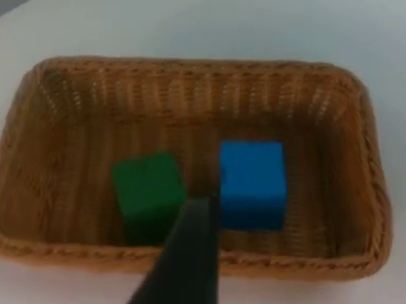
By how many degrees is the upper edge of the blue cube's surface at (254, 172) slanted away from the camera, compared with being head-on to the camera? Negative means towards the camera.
34

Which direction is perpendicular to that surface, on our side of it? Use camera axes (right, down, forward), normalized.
(-0.01, -0.58, -0.81)

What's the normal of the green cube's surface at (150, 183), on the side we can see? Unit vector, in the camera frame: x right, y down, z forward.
(-0.02, -0.58, -0.81)

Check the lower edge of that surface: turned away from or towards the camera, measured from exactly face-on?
Towards the camera.

